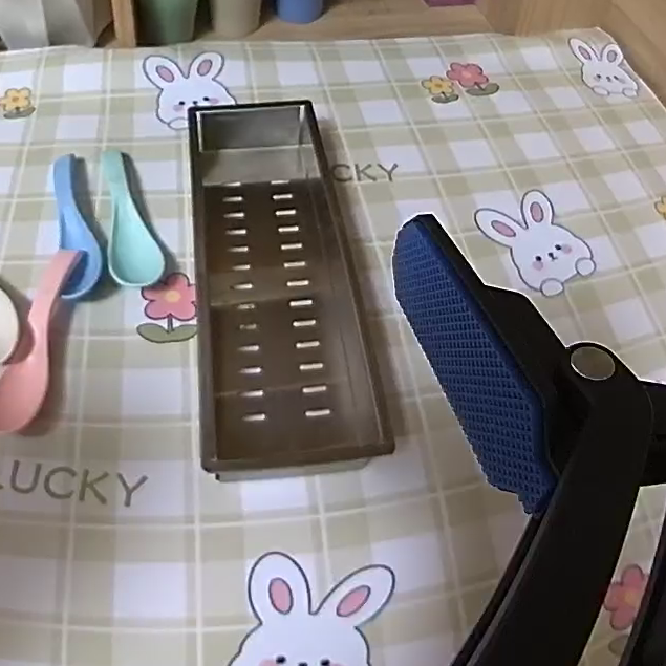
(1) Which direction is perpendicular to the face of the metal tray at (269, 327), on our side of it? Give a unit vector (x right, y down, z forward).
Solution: x=0.12, y=-0.53, z=-0.84
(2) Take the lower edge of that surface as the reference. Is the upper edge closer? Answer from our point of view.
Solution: No.
